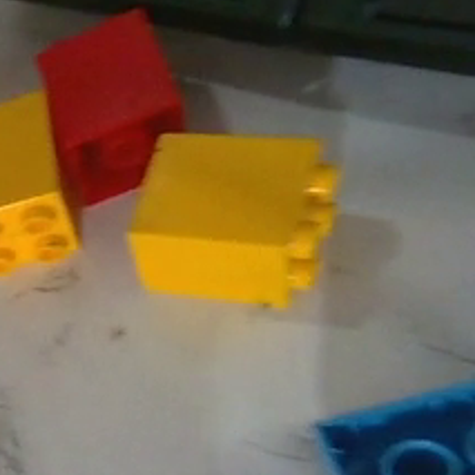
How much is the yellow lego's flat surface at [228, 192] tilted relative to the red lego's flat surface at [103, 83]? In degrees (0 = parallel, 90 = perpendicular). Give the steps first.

Normal (right, down, forward): (-0.06, -0.52, -0.85)
Other normal: (-0.09, -0.52, -0.85)
Result: 1°

